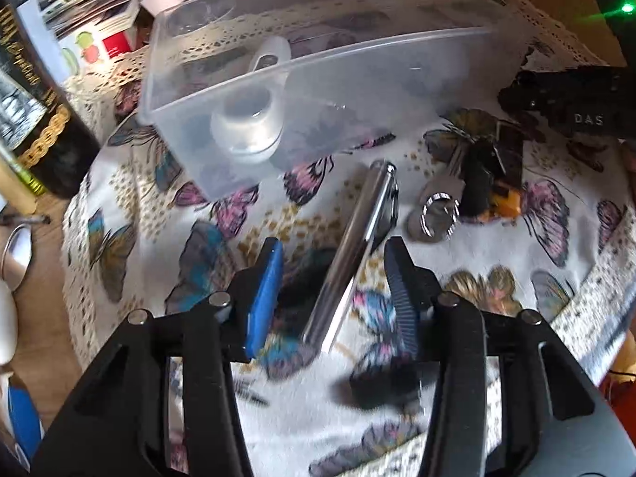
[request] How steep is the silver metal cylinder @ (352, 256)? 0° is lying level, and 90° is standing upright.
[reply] 0 degrees.
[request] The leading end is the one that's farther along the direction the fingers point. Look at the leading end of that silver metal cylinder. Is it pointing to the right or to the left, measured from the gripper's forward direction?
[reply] To the right.
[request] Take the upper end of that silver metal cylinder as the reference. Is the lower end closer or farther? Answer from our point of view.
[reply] Closer.
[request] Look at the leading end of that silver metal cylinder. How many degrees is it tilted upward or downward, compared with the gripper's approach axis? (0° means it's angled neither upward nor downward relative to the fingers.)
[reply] Upward by 40 degrees.
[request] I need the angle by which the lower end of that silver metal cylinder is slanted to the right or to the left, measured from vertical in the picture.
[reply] To the left by 23 degrees.
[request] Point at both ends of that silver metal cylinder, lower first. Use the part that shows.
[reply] (311, 347) and (390, 162)
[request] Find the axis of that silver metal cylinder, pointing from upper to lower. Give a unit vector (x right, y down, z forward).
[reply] x=-0.42, y=0.85, z=-0.33
